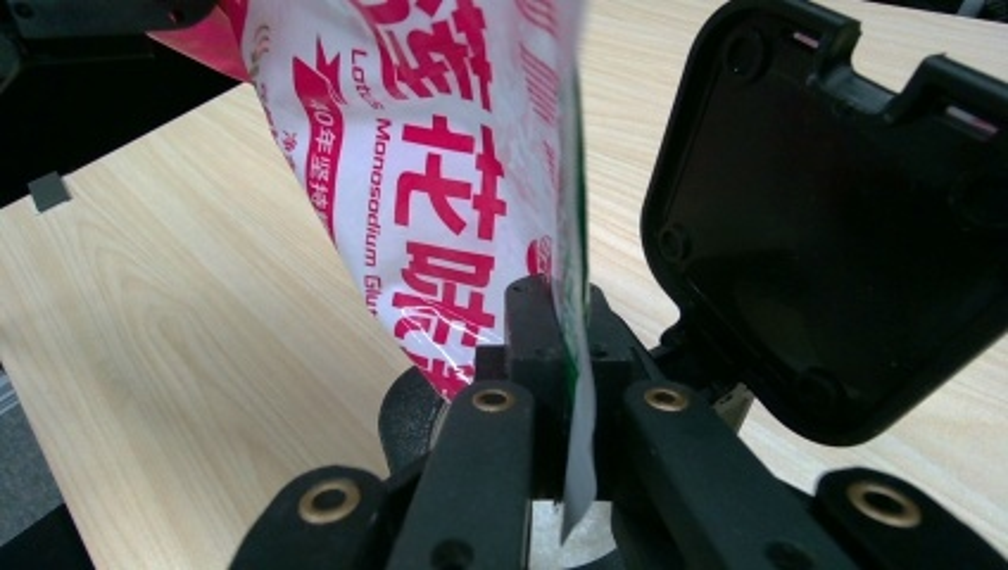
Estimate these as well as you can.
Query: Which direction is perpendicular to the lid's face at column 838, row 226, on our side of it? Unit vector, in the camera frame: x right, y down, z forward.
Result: (-0.92, 0.28, -0.28)
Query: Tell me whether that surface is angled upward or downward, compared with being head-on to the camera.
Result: down
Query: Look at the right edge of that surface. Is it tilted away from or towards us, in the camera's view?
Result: towards
